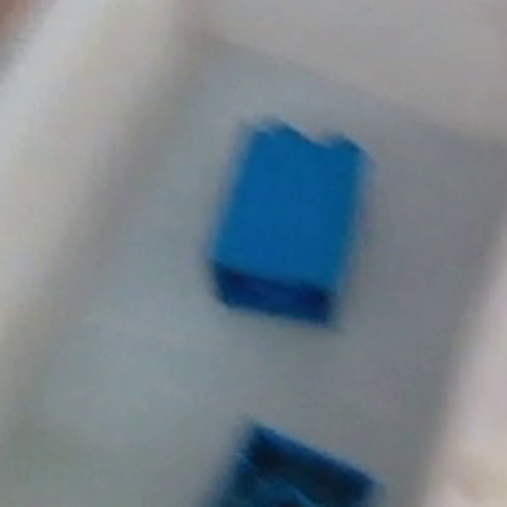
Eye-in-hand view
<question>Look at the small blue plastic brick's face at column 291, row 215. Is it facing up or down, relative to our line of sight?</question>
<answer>Up</answer>
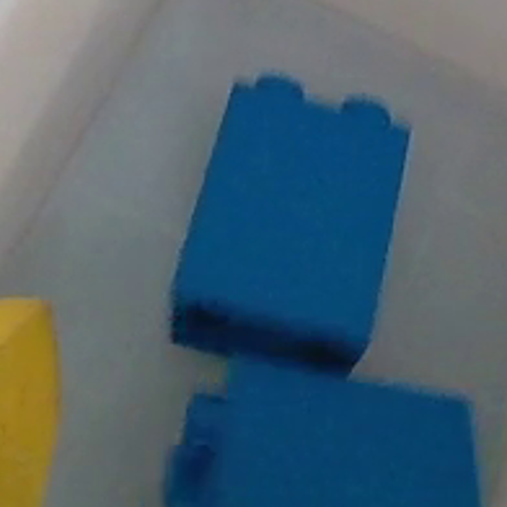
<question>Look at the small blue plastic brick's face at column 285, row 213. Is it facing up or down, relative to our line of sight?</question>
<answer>Up</answer>
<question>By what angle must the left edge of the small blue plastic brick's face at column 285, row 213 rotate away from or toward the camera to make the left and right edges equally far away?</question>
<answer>Turn it 4° away from the camera</answer>
